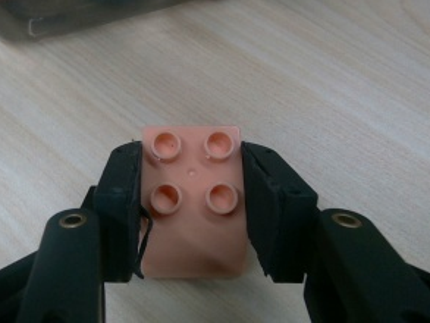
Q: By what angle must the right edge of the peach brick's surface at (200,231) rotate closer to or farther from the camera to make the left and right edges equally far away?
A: Turn it 7 degrees closer to the camera.
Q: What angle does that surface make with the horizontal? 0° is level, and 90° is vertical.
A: 6 degrees.
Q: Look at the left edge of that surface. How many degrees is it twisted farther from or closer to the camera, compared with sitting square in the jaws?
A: 0 degrees.
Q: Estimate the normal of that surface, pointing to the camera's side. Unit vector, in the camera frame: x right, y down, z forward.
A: (0.16, -0.20, -0.97)
